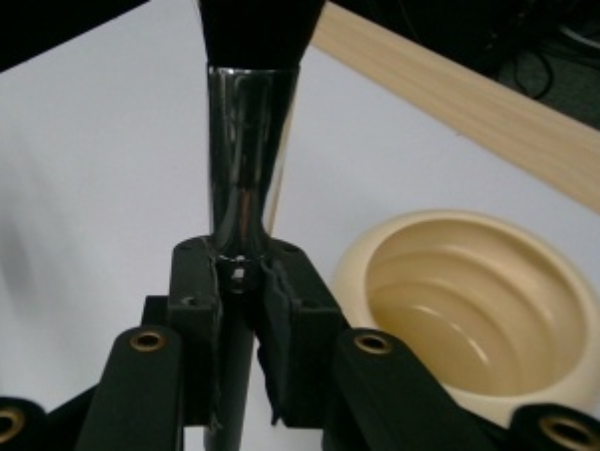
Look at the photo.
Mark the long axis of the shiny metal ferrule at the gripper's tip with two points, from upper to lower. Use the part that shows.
<256, 67> and <237, 290>
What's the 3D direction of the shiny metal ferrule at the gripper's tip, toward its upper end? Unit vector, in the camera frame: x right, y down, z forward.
[0.14, -0.83, -0.54]
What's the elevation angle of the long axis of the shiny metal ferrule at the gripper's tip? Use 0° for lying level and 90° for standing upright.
68°
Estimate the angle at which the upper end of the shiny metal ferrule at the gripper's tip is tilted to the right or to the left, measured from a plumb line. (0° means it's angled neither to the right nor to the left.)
right by 11°
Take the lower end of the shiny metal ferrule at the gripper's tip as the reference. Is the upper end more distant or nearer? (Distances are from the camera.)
nearer
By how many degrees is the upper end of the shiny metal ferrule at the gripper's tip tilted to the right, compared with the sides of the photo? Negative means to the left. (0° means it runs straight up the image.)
5
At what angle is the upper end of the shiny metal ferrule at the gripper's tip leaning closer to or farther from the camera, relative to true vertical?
farther by 20°
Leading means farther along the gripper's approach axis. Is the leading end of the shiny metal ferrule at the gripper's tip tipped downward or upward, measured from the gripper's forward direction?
down
